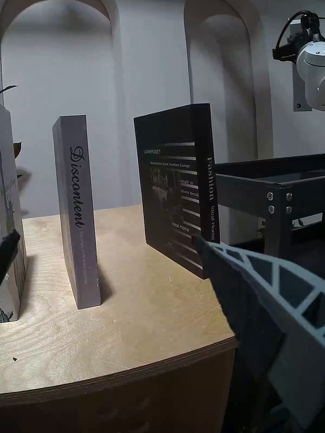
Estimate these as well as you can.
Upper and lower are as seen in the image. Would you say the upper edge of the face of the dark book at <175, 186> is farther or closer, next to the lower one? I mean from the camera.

Closer.

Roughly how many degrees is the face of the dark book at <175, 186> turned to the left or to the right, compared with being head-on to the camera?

Left by 55 degrees.

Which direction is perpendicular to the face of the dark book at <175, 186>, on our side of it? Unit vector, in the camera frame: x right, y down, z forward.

[-0.84, 0.22, -0.50]

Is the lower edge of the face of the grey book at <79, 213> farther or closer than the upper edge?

Farther.

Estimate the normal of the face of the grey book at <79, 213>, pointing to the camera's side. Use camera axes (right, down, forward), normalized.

[0.41, 0.25, -0.88]

